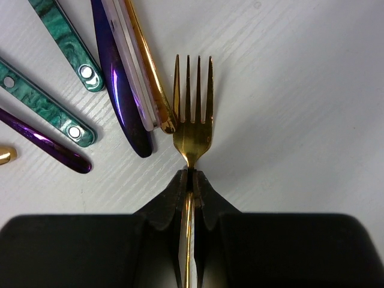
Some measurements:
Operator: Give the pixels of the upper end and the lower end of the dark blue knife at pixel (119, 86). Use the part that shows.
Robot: (91, 0) and (142, 158)
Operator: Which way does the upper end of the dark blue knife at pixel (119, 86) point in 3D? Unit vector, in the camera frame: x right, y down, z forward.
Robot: (-0.25, -0.94, -0.23)
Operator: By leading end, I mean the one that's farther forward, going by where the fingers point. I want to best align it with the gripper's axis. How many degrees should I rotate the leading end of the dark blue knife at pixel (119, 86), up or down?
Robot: turn it 55° down
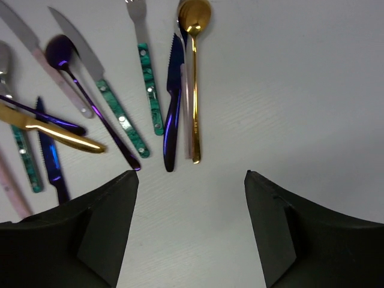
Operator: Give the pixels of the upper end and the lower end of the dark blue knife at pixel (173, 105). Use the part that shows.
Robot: (178, 34) and (168, 171)
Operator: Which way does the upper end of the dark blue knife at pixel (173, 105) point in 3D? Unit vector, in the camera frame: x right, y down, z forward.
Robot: (0.07, -1.00, -0.02)
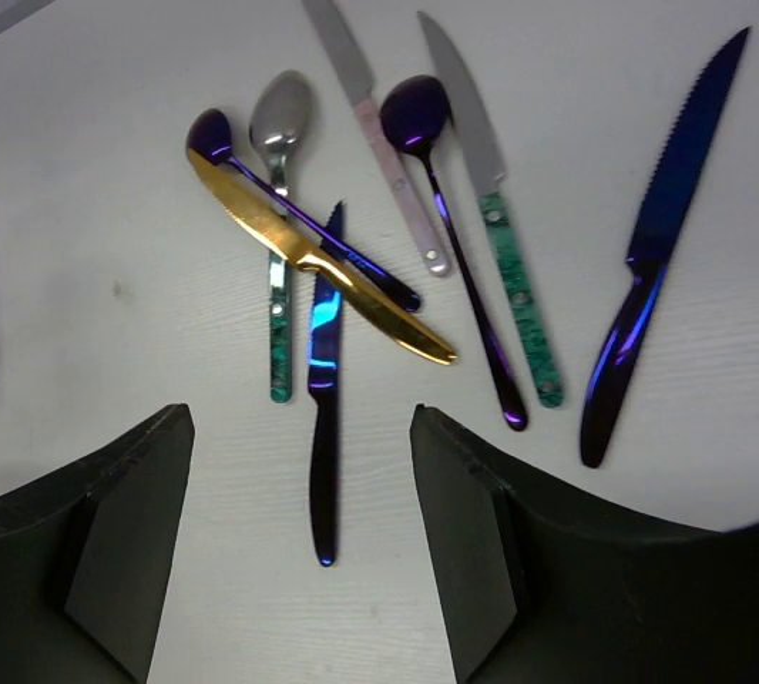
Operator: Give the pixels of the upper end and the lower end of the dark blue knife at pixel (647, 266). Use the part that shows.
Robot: (728, 28) and (581, 464)
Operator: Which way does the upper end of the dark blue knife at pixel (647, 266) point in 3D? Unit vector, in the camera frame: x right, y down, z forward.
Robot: (0.29, -0.96, -0.03)
